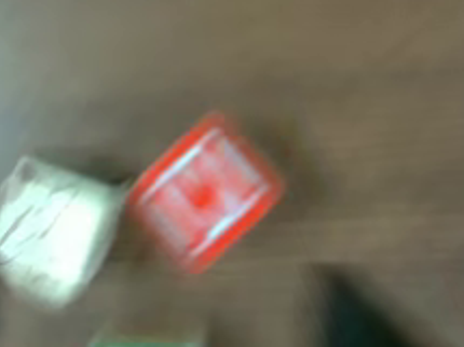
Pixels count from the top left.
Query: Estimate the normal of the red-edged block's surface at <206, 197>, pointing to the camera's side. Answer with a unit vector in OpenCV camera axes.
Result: [-0.09, 0.09, -0.99]
